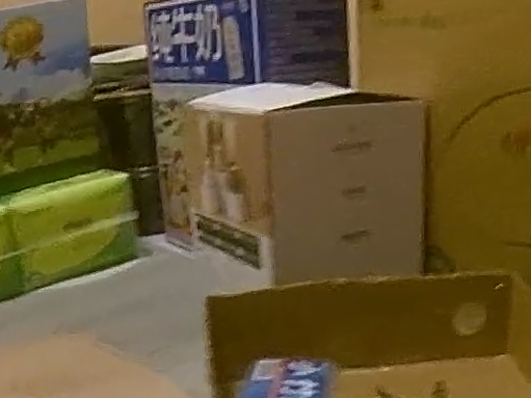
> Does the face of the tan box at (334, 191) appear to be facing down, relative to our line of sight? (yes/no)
Yes
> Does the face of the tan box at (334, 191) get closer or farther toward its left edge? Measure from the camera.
Closer
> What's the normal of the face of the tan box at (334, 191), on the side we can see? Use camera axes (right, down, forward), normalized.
[0.48, 0.15, -0.86]
